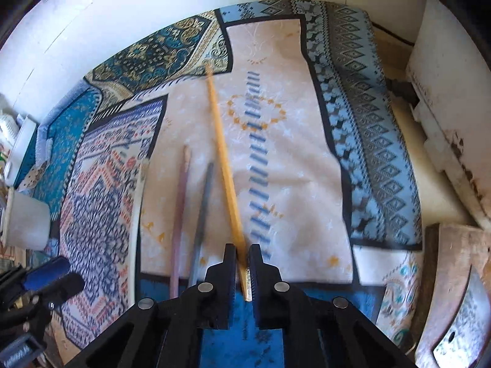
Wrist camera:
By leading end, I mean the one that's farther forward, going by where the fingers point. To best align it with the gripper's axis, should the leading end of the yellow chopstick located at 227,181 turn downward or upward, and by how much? turn it 58 deg downward
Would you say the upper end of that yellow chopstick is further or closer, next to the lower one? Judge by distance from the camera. further
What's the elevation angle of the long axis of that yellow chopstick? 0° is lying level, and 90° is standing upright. 0 deg
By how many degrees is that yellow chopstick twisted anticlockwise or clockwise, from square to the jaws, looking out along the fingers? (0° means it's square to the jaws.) 13 deg anticlockwise
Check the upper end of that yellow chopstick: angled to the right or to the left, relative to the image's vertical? to the left
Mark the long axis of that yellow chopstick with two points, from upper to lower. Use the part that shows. 207,62 and 250,301
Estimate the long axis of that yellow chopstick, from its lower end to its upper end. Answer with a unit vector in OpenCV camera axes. (-0.19, -0.91, 0.38)
